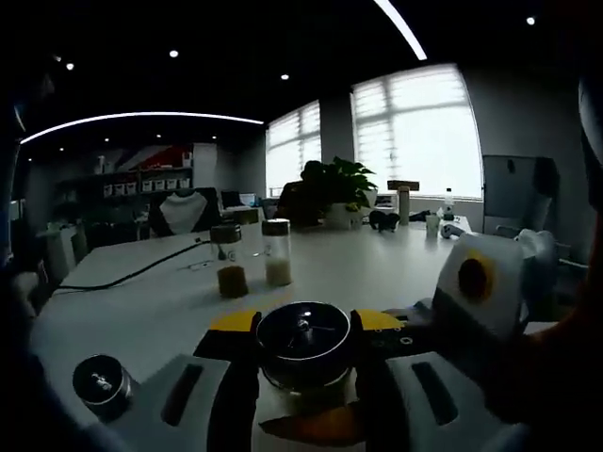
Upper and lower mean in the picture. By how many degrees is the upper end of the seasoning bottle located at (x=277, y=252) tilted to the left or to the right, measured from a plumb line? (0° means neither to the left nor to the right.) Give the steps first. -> Ends: upper (x=275, y=219); lower (x=279, y=285)
Axis, lower to upper (right, down, forward): (-0.03, -0.99, -0.16)
Up: (-0.03, -0.99, -0.16)
Result: 0 degrees
